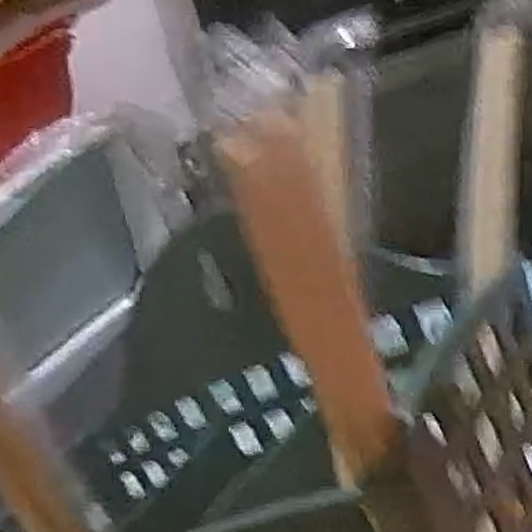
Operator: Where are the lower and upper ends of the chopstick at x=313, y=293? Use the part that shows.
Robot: x=381, y=473 and x=256, y=112
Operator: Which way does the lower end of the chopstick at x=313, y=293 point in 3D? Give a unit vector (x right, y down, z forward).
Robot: (0.32, 0.73, 0.60)
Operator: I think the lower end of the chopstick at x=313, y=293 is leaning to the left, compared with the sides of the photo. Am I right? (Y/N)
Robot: N
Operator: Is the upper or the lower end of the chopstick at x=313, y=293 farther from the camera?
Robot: lower
